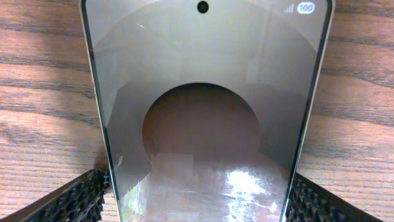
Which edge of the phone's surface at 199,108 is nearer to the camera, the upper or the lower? The upper edge.
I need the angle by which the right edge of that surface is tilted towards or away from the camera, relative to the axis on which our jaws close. 0 deg.
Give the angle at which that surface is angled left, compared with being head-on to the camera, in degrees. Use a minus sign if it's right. 0
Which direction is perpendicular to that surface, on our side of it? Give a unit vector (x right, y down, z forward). [-0.01, 0.38, -0.92]
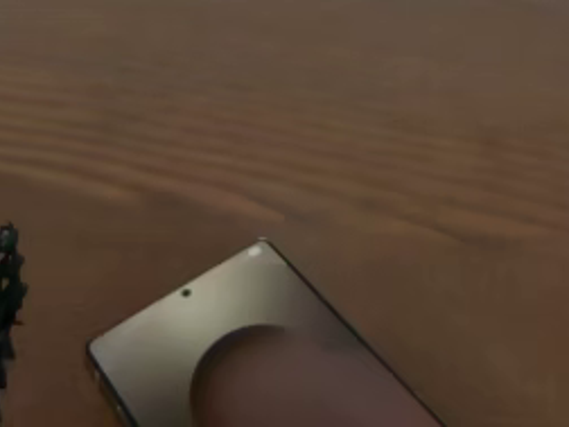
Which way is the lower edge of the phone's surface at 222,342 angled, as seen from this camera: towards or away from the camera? Towards the camera.
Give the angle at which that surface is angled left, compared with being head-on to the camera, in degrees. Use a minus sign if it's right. 0
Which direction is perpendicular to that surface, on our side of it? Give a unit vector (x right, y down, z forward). [0.06, -0.64, -0.77]
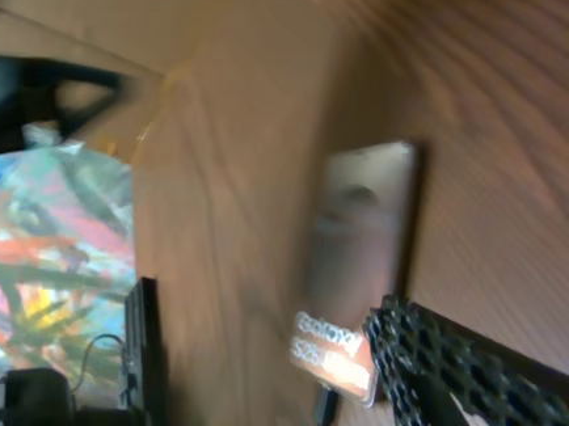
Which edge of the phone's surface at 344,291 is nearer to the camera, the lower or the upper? The lower edge.
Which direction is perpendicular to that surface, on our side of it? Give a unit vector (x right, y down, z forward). [-0.81, -0.29, -0.51]
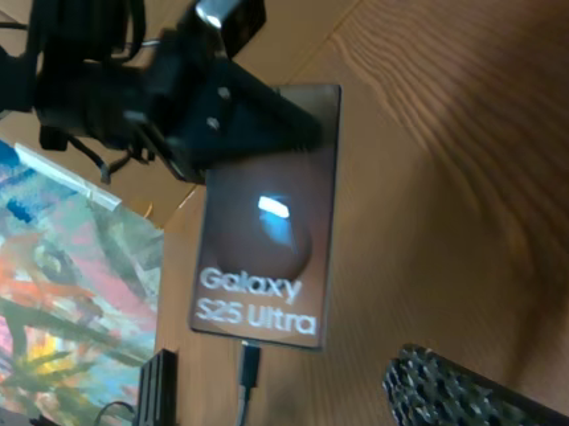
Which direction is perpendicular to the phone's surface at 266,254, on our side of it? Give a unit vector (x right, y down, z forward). [-0.08, -0.32, -0.94]
